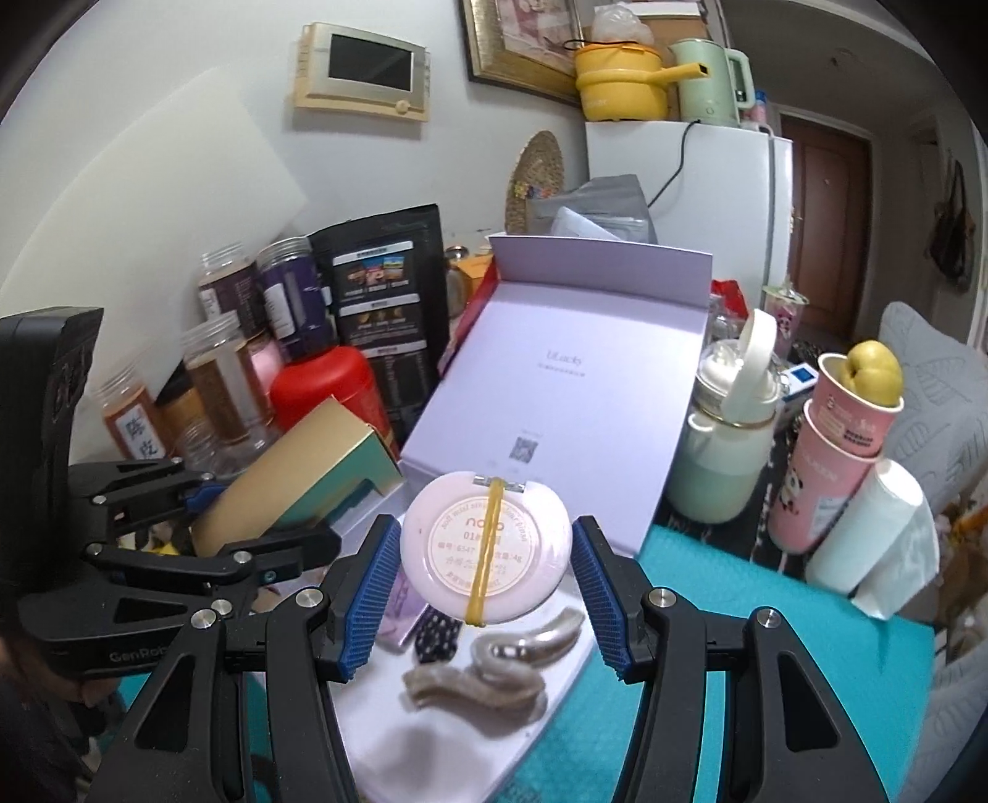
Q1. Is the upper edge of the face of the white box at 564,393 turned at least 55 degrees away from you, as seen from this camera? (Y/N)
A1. N

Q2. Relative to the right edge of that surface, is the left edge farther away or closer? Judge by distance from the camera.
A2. farther away

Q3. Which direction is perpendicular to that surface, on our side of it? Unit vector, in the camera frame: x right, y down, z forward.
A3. [-0.36, -0.48, -0.80]

